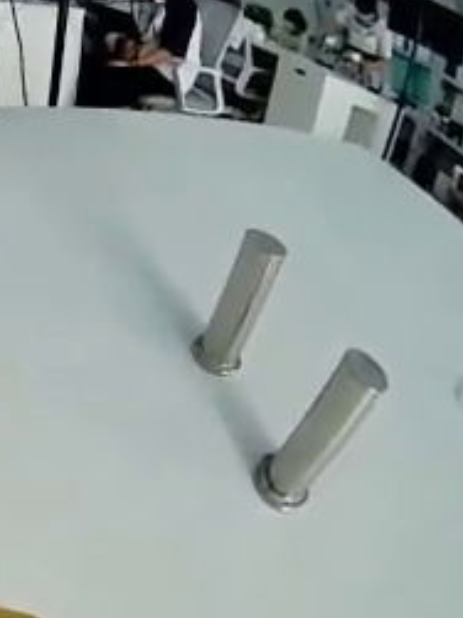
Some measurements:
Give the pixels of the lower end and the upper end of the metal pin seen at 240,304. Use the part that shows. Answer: 208,372 and 269,235
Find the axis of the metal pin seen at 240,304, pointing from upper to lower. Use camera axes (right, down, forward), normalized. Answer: (-0.40, 0.78, 0.48)
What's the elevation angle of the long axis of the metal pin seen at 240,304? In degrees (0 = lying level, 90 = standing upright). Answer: 88 deg
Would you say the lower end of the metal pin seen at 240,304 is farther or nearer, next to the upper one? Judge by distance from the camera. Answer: Farther
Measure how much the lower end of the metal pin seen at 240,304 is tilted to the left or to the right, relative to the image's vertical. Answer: To the left by 24 deg
